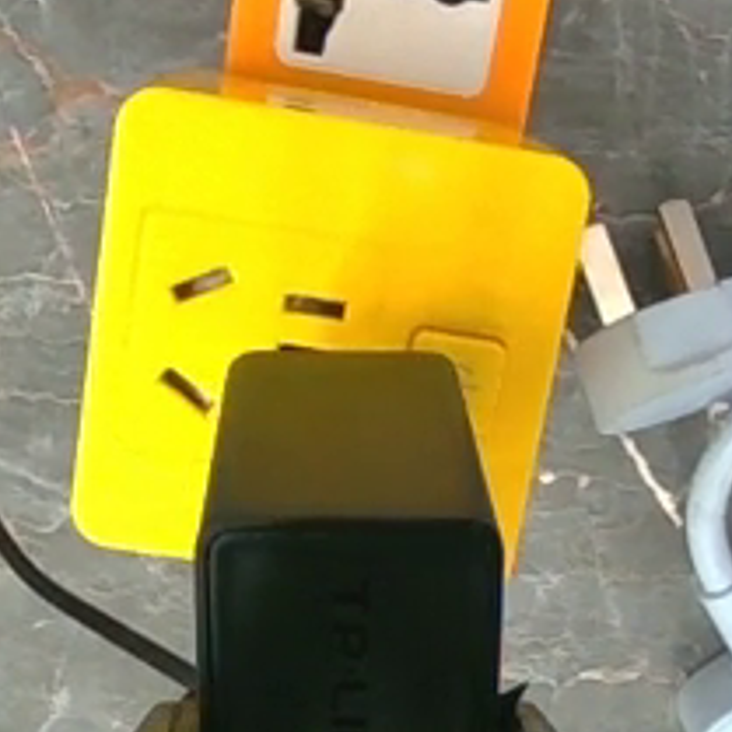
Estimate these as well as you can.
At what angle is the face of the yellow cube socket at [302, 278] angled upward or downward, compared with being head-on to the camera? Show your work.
Normal (right, down, forward): x=0.05, y=0.19, z=-0.98
Result: Down by 8°

